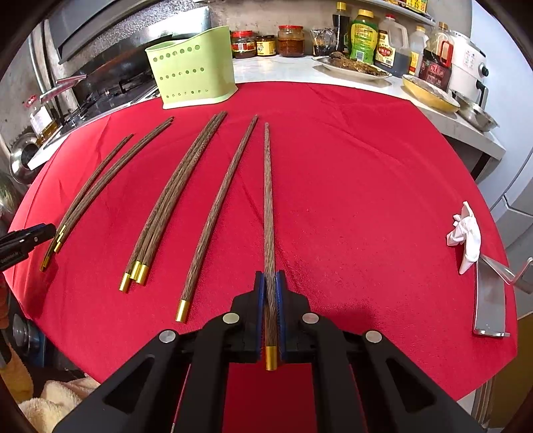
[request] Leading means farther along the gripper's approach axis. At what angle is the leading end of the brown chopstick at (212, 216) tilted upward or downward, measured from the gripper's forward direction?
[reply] Upward by 43 deg.
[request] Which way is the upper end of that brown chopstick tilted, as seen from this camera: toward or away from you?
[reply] Away from me.
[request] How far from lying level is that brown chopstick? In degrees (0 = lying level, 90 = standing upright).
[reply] 0 deg.
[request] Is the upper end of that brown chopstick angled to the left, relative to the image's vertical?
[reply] No.
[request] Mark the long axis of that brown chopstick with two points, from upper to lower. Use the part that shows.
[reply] (256, 115) and (180, 322)
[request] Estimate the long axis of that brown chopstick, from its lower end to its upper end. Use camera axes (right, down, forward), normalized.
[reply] (0.17, -0.81, 0.56)
